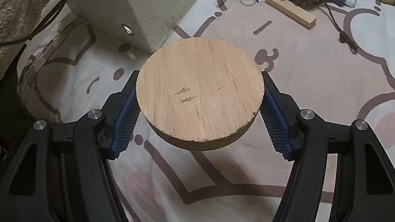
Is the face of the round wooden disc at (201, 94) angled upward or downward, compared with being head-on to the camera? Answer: up
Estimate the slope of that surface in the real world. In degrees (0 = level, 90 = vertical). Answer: 12 deg
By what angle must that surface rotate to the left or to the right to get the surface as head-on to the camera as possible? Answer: turn it right by 2 deg
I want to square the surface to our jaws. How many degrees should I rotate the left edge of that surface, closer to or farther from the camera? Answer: turn it closer to the camera by 2 deg
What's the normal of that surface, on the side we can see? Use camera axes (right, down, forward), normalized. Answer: x=-0.04, y=-0.38, z=-0.92
